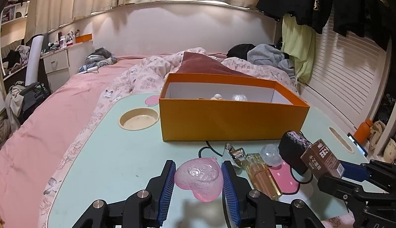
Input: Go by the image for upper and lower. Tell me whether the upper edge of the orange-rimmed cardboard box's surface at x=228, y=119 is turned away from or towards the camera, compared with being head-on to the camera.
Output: Towards the camera.
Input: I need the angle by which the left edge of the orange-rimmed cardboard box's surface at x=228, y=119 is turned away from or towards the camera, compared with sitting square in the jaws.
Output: 3 degrees towards the camera.
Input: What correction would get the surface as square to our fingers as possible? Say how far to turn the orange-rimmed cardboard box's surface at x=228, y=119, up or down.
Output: Turn it 21 degrees up.
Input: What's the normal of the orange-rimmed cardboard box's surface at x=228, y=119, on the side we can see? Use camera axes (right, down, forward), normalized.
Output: [0.07, 0.52, -0.85]
